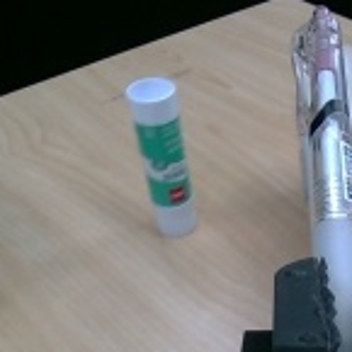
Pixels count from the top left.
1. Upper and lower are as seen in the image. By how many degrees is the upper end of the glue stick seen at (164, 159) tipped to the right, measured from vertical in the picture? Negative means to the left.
-11
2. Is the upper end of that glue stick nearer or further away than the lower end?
nearer
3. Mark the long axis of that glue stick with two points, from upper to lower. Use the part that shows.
(148, 78) and (179, 235)
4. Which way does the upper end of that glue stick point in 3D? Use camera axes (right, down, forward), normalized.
x=-0.13, y=-0.81, z=-0.57
